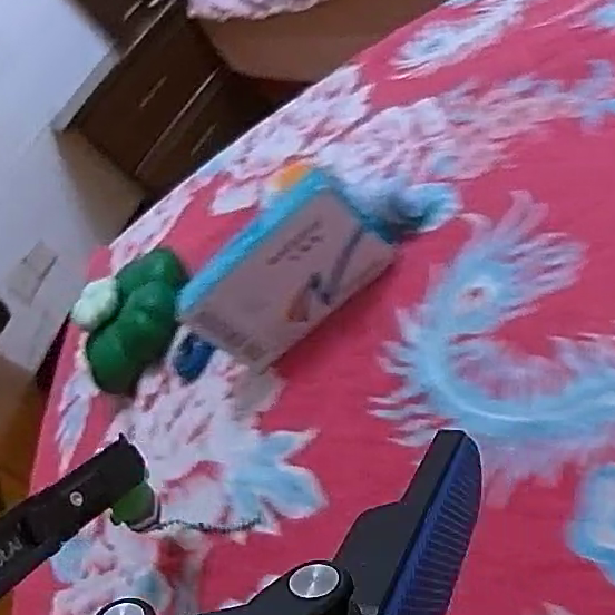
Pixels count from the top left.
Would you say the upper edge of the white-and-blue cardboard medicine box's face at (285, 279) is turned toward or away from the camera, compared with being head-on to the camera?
Toward the camera
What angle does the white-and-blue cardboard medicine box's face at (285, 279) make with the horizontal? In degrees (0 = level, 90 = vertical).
89°
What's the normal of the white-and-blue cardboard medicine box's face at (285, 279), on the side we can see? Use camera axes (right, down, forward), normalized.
x=0.10, y=0.61, z=-0.78
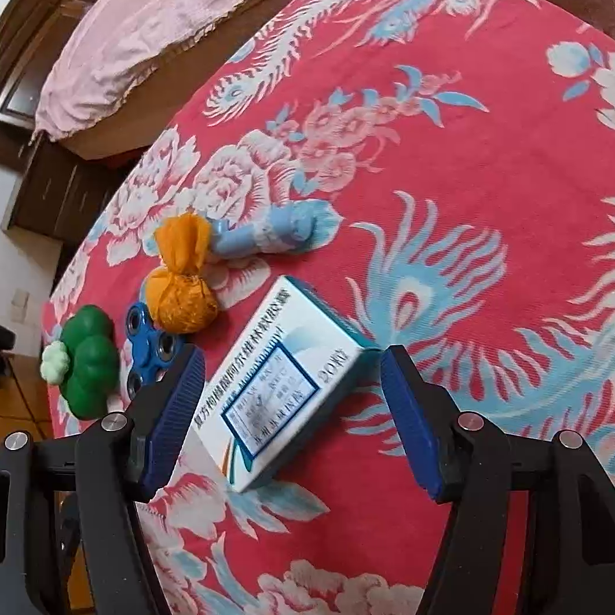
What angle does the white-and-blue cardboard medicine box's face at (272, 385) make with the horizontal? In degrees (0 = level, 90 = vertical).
2°
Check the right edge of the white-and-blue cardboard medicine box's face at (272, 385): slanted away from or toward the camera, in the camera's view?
Toward the camera
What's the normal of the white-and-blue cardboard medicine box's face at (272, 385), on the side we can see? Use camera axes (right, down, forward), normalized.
x=-0.56, y=-0.18, z=-0.81
